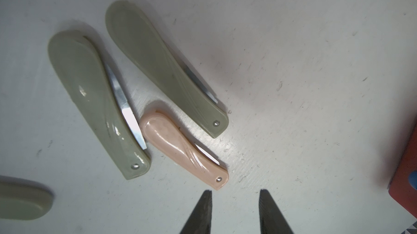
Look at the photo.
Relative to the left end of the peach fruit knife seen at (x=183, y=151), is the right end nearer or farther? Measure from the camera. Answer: Farther.
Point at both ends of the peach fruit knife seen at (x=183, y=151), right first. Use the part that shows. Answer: (x=225, y=186) and (x=142, y=116)
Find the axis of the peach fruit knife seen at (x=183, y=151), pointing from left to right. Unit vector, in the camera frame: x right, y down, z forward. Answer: (0.60, 0.63, 0.49)
